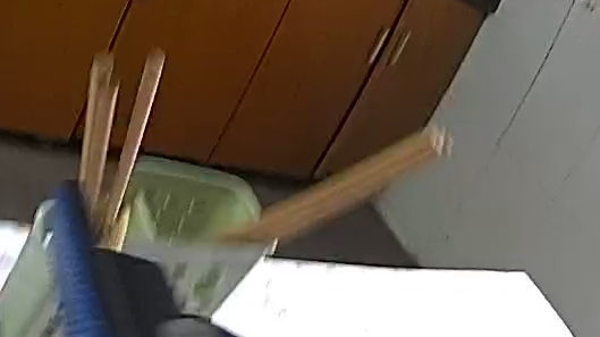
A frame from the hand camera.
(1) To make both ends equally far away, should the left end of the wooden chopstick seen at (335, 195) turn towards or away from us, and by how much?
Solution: Turn it towards us by 21 degrees.
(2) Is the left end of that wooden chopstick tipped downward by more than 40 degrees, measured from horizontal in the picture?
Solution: No.
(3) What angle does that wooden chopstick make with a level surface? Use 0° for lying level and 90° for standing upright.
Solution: 62 degrees.
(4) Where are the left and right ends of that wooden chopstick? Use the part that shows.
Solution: (219, 250) and (447, 134)
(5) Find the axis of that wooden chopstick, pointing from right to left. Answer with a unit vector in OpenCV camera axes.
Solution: (-0.83, 0.42, 0.37)
